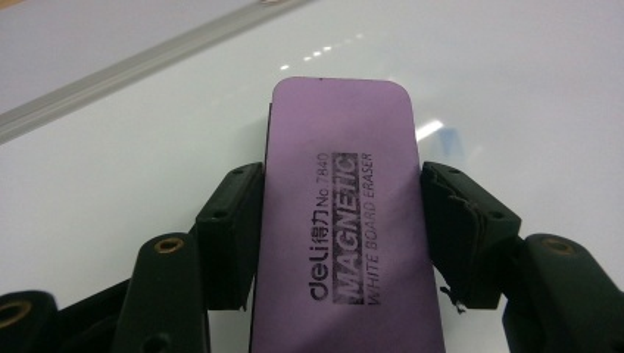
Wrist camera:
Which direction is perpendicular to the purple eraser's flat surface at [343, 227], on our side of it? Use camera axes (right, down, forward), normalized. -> [0.04, -0.42, -0.91]
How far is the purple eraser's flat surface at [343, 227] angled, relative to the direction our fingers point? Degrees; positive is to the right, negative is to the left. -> 3
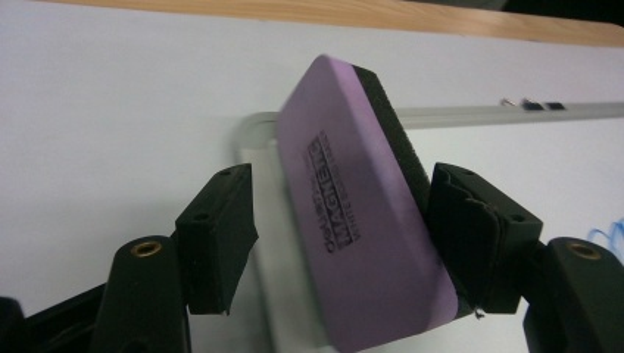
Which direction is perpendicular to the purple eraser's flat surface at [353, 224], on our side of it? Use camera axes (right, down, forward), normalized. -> [-0.79, -0.06, -0.61]
